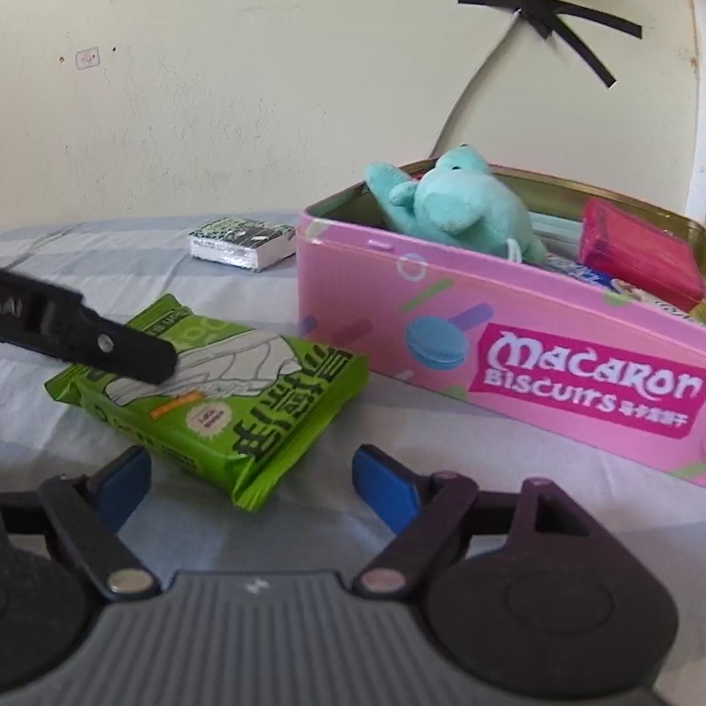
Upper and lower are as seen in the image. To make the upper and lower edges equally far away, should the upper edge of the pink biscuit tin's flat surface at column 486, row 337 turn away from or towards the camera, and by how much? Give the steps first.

Normal (right, down, forward): (-0.44, 0.50, -0.75)
Result: turn it away from the camera by 28°

